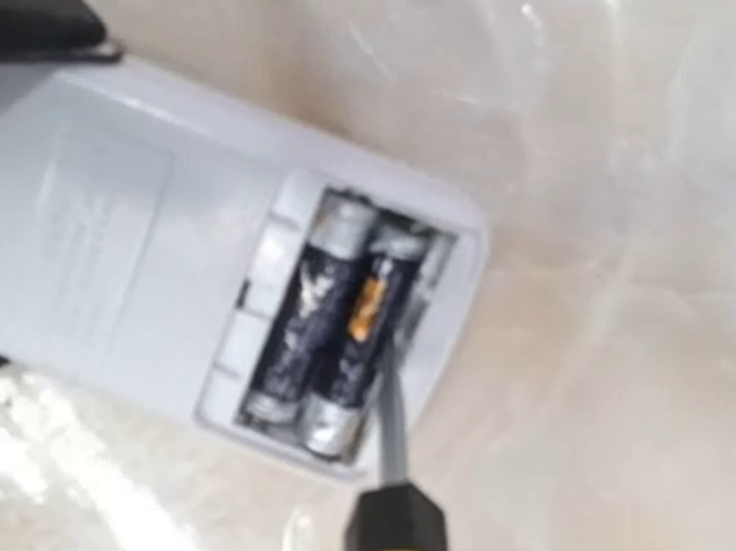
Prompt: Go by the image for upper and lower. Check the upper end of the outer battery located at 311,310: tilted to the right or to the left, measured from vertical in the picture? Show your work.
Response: Ends: upper 360,200; lower 262,421
Result: Right

